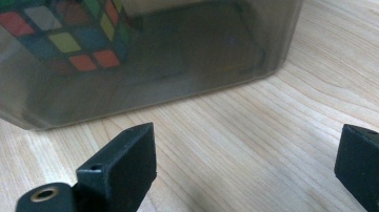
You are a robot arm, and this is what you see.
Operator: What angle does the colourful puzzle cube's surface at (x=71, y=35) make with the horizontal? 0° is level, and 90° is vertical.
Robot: 87 degrees
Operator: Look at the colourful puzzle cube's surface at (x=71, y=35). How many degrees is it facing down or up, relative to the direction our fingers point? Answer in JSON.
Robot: {"direction": "down", "degrees": 40}
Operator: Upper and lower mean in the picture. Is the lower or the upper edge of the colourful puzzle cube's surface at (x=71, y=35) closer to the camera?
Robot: upper
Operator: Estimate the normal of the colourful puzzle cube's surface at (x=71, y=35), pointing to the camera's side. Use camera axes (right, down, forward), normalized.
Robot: [0.15, 0.78, -0.61]
